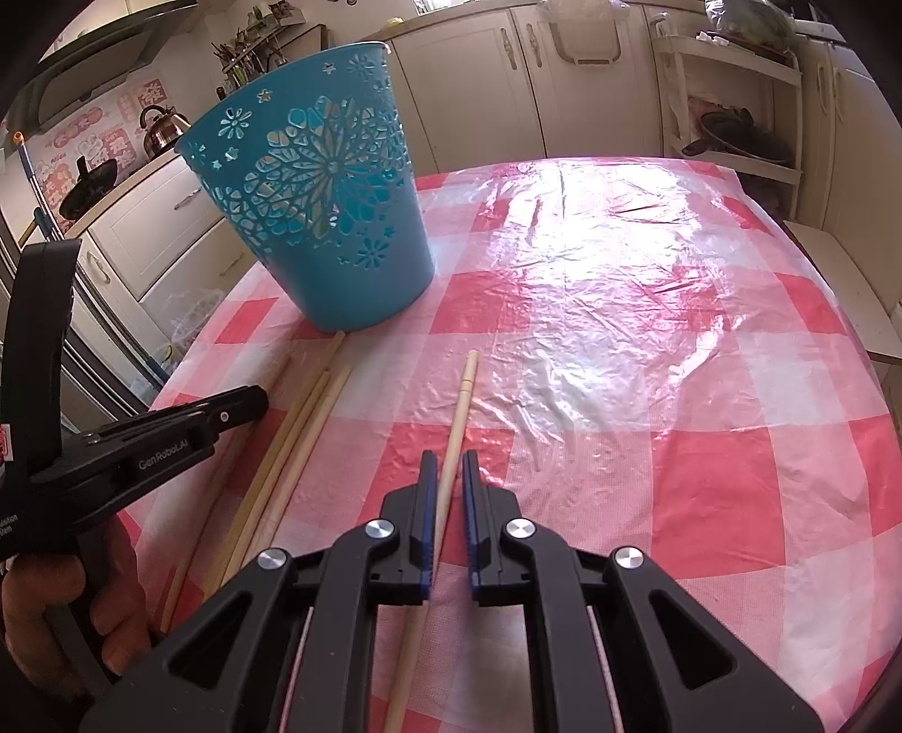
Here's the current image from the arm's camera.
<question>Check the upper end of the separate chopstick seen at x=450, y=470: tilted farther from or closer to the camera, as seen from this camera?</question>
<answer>farther</answer>
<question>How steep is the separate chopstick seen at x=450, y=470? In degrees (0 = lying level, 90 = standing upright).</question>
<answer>3 degrees</answer>
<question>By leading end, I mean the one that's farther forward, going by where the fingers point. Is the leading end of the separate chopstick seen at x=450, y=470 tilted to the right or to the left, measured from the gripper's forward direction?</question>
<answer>right</answer>
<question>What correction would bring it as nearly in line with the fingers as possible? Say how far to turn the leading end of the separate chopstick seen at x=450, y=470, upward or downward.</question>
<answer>turn it 34 degrees down</answer>
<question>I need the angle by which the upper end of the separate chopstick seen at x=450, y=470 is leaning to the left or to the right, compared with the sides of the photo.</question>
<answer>10 degrees right</answer>
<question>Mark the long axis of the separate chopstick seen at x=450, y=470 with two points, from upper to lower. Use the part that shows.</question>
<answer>x=471, y=349 and x=428, y=589</answer>
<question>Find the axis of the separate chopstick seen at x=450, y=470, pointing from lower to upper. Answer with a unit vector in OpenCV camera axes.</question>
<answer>(0.16, -0.72, 0.67)</answer>
